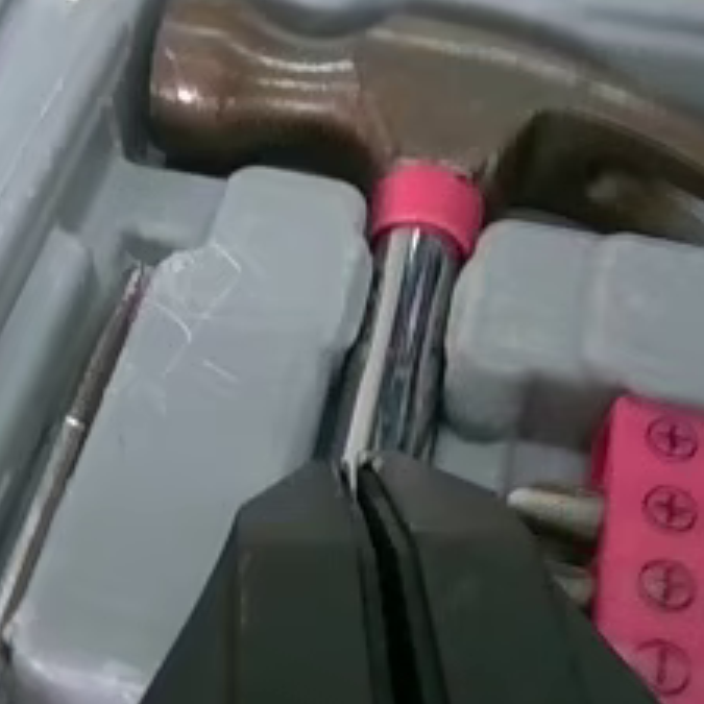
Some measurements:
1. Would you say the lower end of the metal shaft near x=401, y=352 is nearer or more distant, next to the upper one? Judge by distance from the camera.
Nearer.
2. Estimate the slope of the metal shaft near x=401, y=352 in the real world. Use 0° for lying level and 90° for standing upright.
0 degrees.
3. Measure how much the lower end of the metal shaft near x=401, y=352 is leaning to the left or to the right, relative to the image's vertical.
Left by 13 degrees.
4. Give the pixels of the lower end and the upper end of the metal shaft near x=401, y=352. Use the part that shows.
x=373, y=472 and x=429, y=231
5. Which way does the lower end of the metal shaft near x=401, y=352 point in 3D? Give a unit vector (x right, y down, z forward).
x=-0.20, y=0.76, z=-0.61
